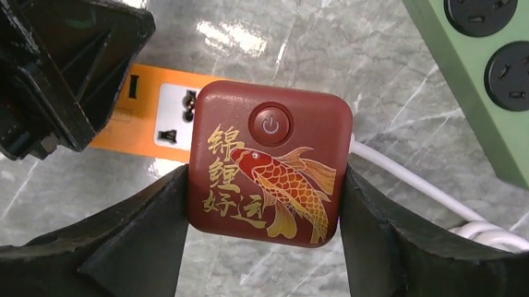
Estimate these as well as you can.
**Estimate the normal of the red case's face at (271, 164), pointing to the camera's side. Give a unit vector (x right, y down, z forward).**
x=-0.09, y=0.14, z=-0.99

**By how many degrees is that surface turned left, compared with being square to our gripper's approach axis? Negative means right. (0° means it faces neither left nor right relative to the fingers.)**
4

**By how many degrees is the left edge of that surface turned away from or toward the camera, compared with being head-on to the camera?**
away by 4 degrees

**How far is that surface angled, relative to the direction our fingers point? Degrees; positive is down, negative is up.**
-45

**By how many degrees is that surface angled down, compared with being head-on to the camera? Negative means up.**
10

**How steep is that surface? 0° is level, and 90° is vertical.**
3 degrees

